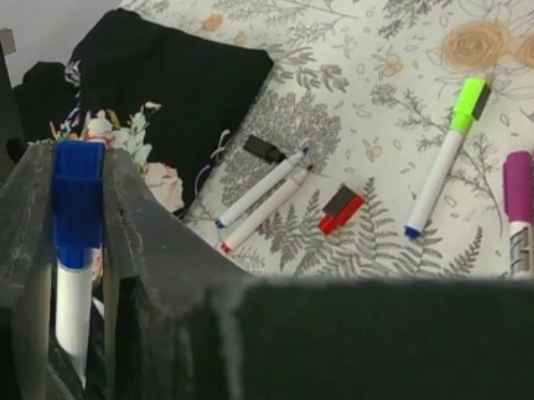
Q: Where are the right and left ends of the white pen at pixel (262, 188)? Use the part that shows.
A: (307, 148) and (217, 226)
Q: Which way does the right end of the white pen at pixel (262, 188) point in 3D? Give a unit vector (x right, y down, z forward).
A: [0.75, -0.66, -0.10]
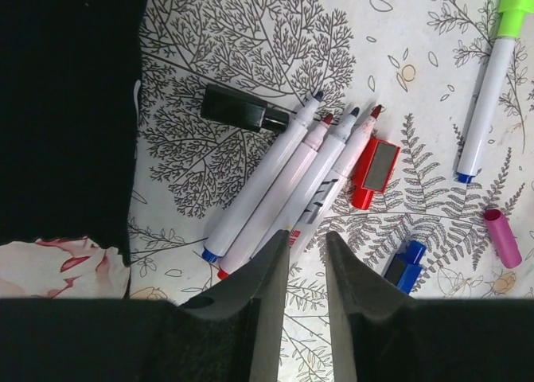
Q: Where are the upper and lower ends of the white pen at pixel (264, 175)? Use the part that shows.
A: (322, 91) and (206, 260)
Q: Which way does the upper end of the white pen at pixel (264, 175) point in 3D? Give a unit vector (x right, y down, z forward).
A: [0.56, -0.82, -0.14]
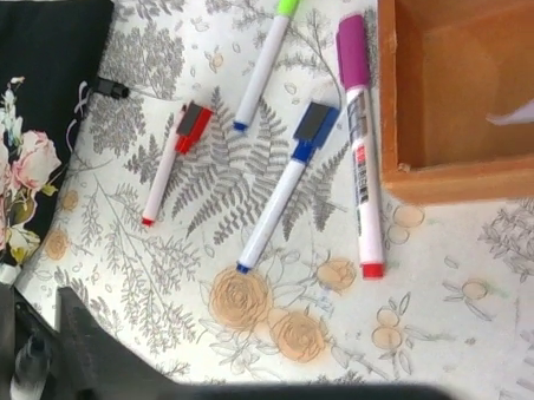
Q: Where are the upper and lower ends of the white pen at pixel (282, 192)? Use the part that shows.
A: (327, 105) and (241, 272)
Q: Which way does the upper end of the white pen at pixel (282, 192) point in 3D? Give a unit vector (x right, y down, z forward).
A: [0.42, -0.91, -0.08]
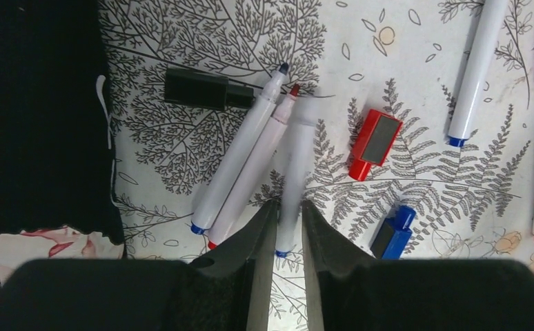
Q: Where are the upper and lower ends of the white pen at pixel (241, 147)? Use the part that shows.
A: (287, 64) and (194, 232)
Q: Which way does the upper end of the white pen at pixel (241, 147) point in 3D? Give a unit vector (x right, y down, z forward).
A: [0.48, -0.83, -0.27]
